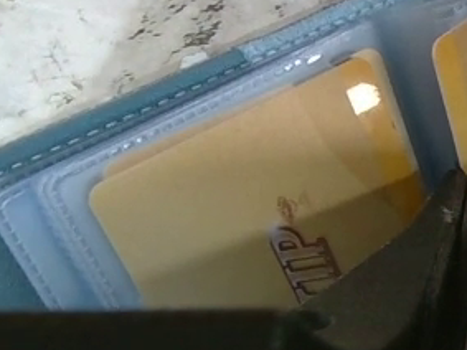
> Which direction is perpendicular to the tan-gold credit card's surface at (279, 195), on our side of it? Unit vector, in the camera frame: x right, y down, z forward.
(0.21, 0.18, -0.96)
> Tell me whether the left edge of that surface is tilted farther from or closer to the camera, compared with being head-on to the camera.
closer
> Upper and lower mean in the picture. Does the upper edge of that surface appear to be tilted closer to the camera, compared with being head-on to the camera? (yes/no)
yes
